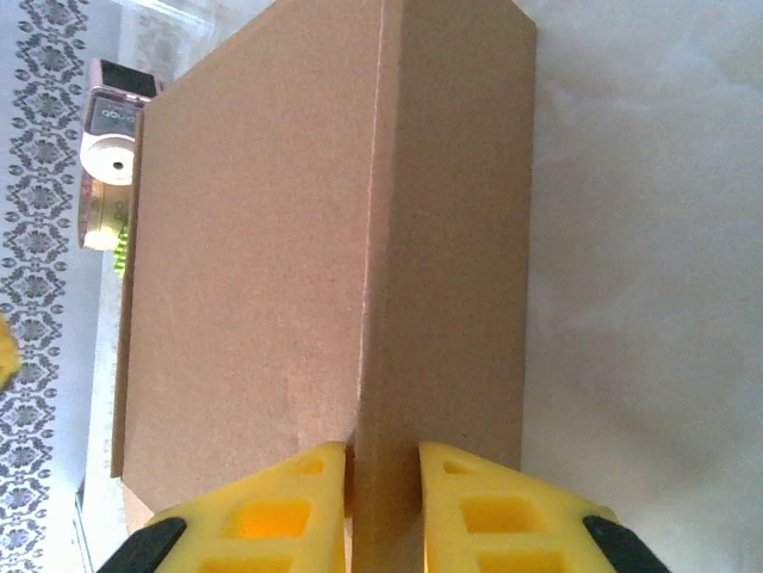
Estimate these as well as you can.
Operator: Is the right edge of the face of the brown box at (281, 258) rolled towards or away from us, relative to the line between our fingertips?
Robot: towards
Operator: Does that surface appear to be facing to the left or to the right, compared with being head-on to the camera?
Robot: left
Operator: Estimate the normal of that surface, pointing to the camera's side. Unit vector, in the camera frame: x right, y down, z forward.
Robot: x=-0.72, y=-0.05, z=-0.70
